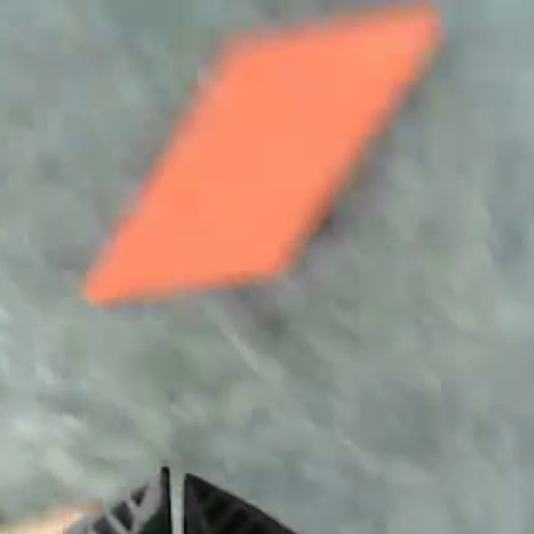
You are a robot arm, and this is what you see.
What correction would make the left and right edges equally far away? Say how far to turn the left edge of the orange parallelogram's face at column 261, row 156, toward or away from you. Turn it 1 degree toward me.
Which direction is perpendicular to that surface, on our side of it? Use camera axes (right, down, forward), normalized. x=0.00, y=0.00, z=-1.00
